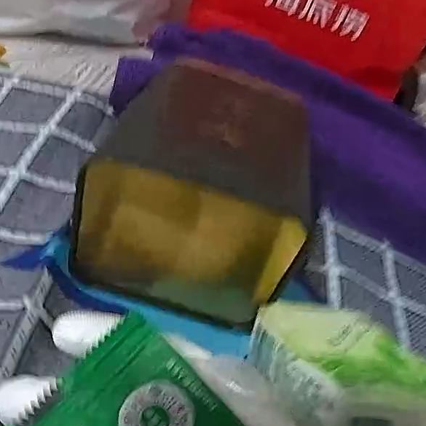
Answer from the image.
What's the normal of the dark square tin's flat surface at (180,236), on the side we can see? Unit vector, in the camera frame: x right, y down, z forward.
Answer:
[-0.15, 0.57, -0.80]
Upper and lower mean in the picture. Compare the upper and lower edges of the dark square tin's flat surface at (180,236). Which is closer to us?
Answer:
Upper.
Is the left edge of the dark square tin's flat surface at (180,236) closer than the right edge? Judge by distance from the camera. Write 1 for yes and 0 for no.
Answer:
0
